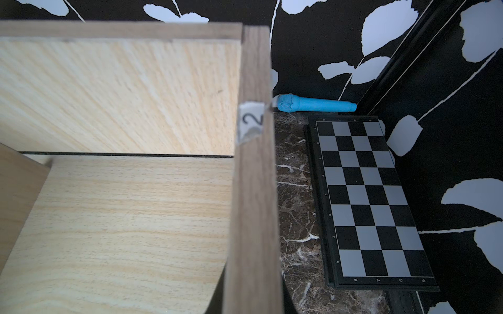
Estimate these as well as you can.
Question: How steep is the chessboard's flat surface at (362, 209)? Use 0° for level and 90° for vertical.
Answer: 0°.

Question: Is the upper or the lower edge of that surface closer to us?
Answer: Lower.

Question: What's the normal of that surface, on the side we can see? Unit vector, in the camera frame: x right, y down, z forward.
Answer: (0.00, -0.45, -0.89)

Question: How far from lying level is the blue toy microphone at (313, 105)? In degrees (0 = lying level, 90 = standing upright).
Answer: 9°.

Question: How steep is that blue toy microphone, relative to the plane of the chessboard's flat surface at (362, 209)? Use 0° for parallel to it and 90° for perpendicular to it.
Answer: 9°.

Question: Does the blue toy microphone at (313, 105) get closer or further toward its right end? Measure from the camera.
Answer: Further.

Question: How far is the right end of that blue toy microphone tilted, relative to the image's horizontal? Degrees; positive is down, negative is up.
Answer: 4

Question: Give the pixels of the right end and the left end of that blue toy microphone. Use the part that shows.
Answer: (356, 108) and (276, 102)

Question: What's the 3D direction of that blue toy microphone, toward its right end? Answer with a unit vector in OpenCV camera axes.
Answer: (0.99, 0.02, 0.16)

